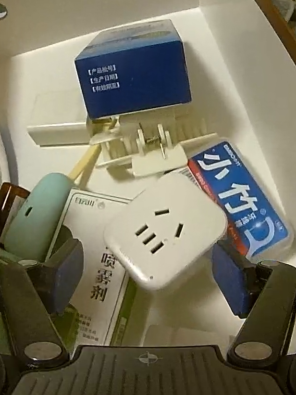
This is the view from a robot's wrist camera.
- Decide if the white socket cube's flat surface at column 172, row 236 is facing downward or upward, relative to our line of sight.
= Up.
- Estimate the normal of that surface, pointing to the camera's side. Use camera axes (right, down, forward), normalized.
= x=-0.17, y=-0.39, z=-0.90
